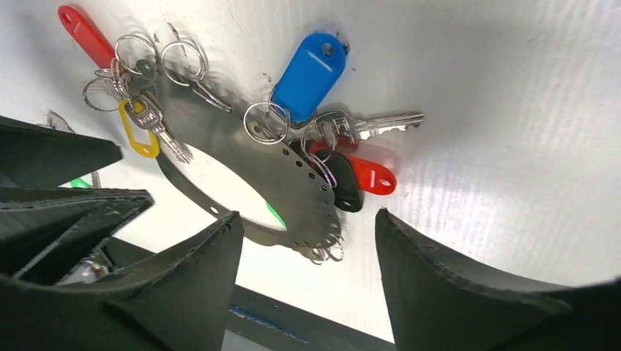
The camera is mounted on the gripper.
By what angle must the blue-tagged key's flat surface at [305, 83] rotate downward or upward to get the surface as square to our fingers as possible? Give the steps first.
Normal (right, down, forward): (-0.43, 0.48, -0.76)
Fingers: (0.00, -0.77, 0.64)
Result: Turn it downward by 18 deg.
